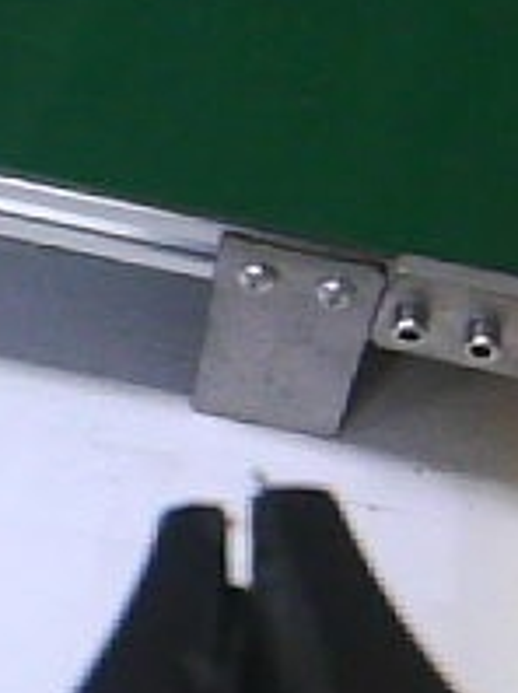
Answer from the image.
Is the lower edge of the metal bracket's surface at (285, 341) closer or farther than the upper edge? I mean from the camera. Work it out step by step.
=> Normal (right, down, forward): (-0.17, 0.84, -0.51)
Result: farther
